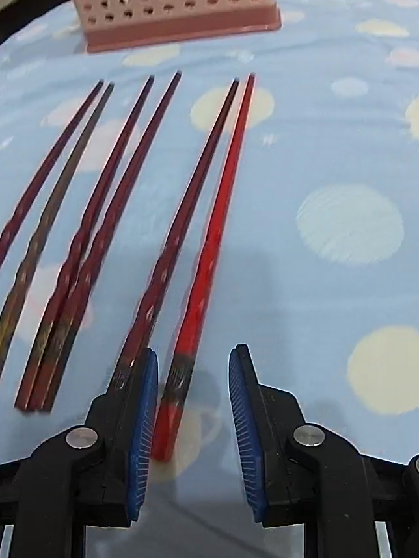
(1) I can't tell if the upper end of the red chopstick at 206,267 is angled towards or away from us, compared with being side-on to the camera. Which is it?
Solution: away
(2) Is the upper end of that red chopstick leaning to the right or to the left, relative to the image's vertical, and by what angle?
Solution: 14 degrees right
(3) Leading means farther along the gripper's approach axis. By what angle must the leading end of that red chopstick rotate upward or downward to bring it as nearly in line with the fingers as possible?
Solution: turn it 41 degrees down
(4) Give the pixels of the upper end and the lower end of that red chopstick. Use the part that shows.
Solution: 252,74 and 158,460
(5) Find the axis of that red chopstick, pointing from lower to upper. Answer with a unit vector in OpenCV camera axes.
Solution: [0.20, -0.83, 0.52]
